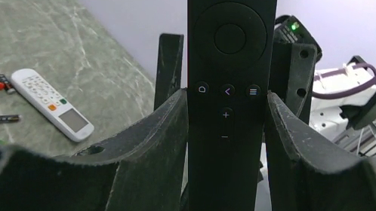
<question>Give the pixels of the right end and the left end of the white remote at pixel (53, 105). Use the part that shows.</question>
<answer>(86, 137) and (17, 70)</answer>
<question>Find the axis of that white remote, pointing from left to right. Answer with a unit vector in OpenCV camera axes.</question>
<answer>x=0.69, y=0.72, z=0.12</answer>
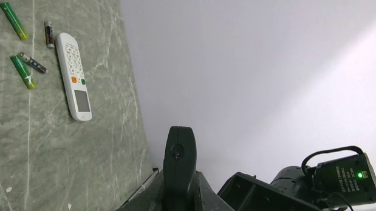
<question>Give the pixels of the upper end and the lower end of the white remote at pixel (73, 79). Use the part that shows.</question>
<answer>(63, 33) and (83, 121)</answer>
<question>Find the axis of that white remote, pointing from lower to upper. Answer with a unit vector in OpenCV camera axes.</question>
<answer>x=-0.16, y=-0.99, z=0.01</answer>
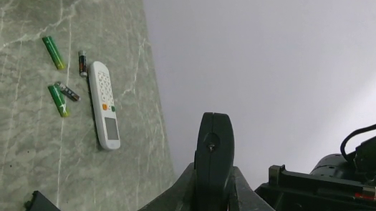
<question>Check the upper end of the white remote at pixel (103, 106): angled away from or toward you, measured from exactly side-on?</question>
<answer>Away from me.</answer>
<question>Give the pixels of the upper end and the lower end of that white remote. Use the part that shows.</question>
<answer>(96, 61) and (110, 149)</answer>
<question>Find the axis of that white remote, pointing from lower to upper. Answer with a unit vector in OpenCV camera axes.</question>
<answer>x=-0.15, y=-0.98, z=0.13</answer>
